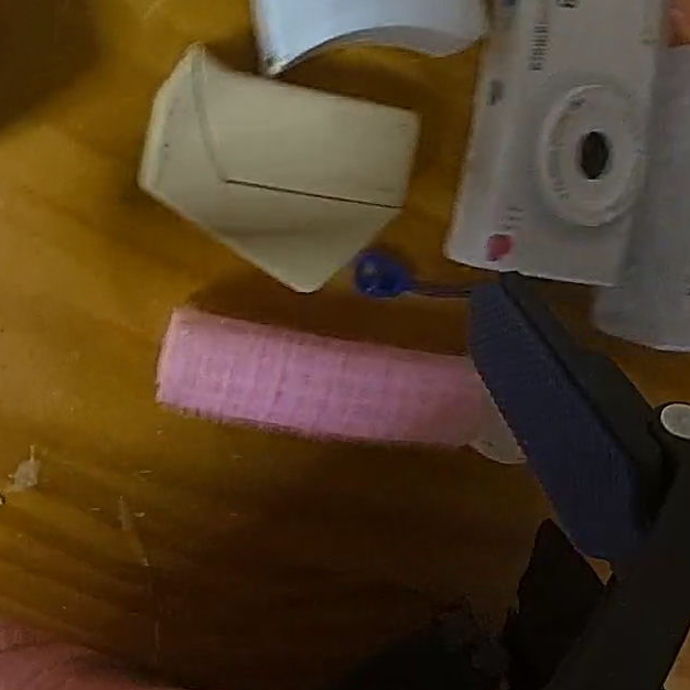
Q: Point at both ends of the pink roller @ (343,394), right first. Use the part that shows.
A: (529,415) and (159,357)
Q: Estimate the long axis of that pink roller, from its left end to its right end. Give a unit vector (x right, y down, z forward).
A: [0.91, 0.19, 0.36]
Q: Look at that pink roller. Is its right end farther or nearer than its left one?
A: Farther.
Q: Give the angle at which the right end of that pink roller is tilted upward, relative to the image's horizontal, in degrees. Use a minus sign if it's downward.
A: -9
